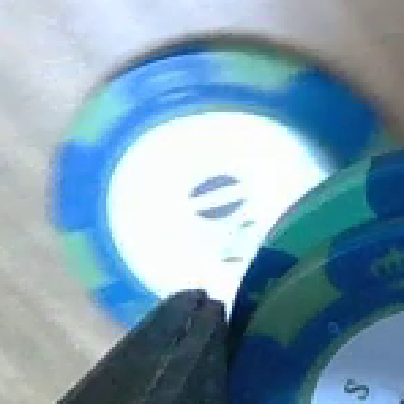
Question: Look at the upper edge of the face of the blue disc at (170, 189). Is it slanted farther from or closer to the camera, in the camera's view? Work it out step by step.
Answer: Normal (right, down, forward): x=-0.30, y=0.46, z=-0.84
Result: Closer

